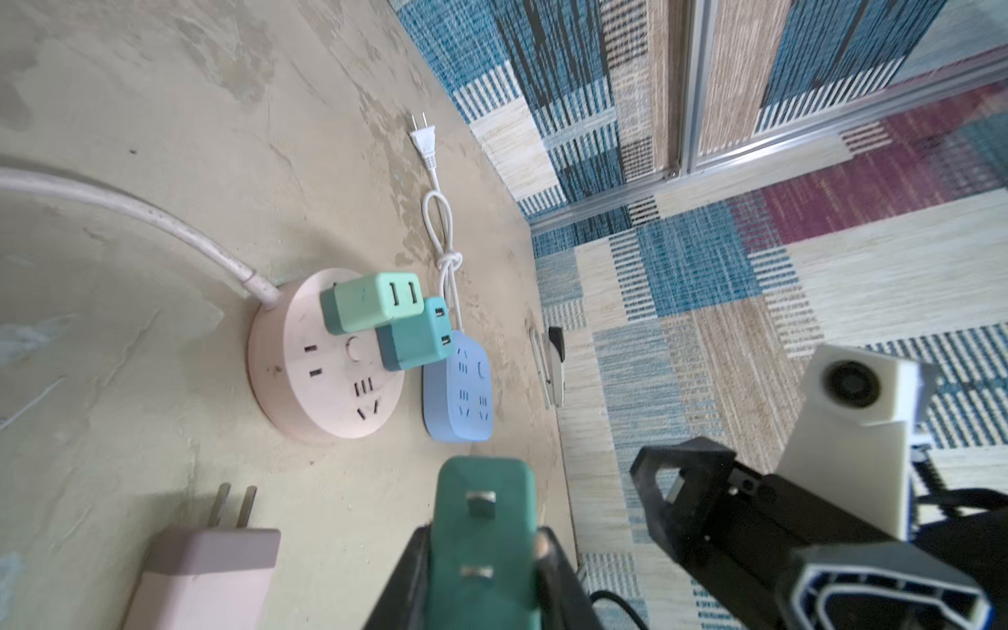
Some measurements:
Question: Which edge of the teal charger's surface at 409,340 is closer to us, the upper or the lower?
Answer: Upper.

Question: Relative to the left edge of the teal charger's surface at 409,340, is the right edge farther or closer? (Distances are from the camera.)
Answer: Closer.

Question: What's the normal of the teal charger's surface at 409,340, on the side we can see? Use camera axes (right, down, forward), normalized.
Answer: (-0.26, 0.12, -0.96)

